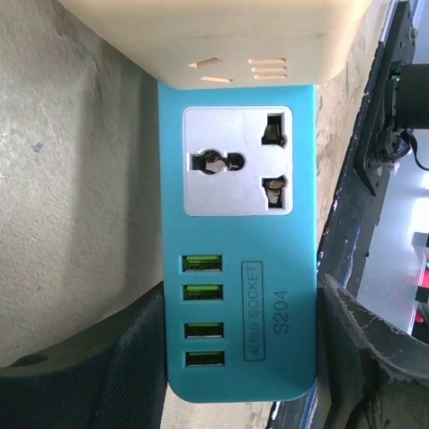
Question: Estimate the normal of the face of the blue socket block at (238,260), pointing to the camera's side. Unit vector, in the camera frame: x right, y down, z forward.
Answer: (-0.09, 0.06, -0.99)

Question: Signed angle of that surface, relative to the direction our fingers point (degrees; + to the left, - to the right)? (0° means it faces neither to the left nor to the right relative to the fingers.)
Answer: -3

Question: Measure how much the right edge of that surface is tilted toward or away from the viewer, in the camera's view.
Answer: Toward the viewer by 2 degrees.

